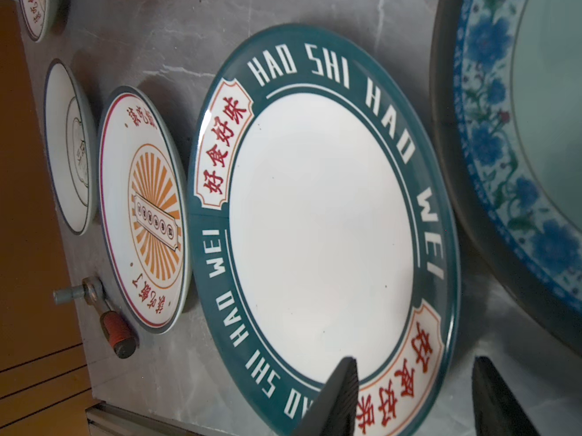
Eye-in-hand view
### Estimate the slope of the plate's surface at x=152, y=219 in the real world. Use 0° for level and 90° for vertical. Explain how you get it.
Normal (right, down, forward): (-0.80, 0.11, -0.59)
Up: (-0.81, 0.10, -0.58)
Result: 1°

